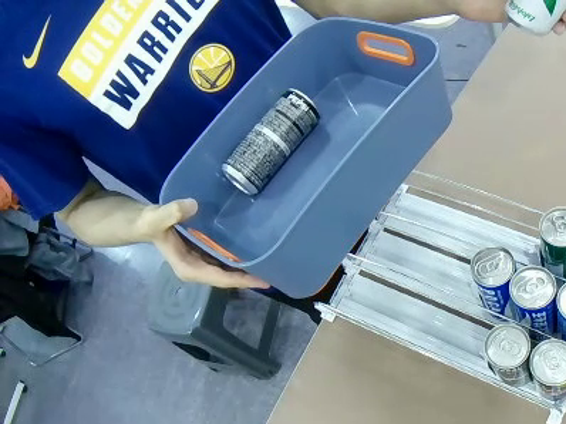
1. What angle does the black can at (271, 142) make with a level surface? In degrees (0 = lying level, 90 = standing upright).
1°
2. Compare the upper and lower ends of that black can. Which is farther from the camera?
the upper end
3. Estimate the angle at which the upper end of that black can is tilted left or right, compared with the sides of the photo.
40° right
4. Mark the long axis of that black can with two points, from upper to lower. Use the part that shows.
(309, 99) and (236, 186)
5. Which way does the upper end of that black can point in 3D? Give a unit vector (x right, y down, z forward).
(0.61, -0.79, 0.08)
